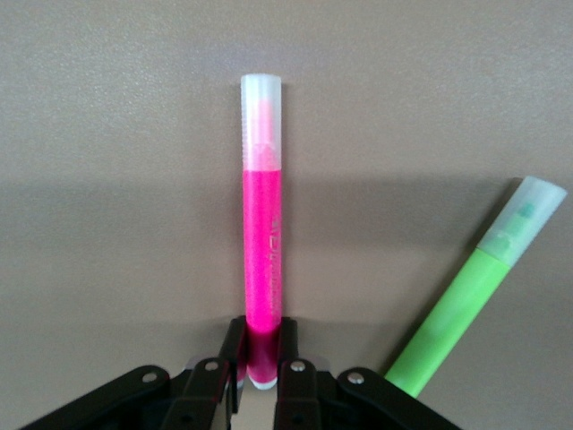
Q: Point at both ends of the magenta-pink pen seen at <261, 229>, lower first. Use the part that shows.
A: <263, 389> and <260, 74>
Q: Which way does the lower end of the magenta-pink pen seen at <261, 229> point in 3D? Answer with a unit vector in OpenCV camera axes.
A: (0.00, 0.98, 0.19)
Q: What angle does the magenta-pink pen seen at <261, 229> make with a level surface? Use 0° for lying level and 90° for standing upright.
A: 0 deg
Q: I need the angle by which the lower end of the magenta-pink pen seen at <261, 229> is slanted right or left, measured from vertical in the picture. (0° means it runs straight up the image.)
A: Right by 1 deg
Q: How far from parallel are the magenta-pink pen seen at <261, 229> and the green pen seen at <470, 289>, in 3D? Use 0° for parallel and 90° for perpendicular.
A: 29 deg
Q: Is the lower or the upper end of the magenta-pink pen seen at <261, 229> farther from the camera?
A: Lower
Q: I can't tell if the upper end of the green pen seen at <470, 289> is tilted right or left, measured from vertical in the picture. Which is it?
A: Right
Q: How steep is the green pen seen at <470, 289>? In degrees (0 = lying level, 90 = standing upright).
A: 1 deg
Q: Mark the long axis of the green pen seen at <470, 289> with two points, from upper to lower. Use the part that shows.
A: <549, 182> and <397, 388>
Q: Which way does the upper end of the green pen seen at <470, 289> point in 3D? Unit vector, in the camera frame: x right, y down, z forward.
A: (0.49, -0.85, -0.20)
